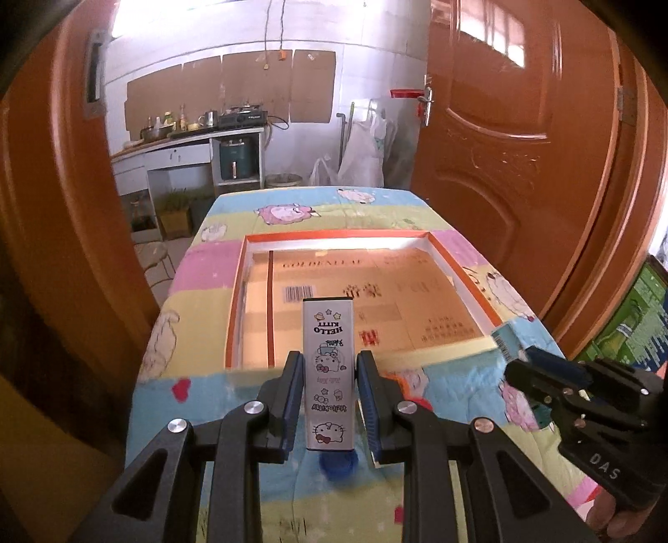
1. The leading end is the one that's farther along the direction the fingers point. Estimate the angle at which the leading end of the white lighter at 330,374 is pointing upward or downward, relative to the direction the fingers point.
58° up
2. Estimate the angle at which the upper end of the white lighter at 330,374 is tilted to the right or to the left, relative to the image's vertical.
2° left
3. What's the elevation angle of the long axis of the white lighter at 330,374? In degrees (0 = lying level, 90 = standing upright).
32°
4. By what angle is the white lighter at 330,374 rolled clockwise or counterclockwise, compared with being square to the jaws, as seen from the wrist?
2° CCW
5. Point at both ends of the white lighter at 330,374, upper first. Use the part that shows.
328,297 and 332,450
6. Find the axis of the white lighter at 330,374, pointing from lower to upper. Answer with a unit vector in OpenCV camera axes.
[-0.03, -0.93, 0.36]
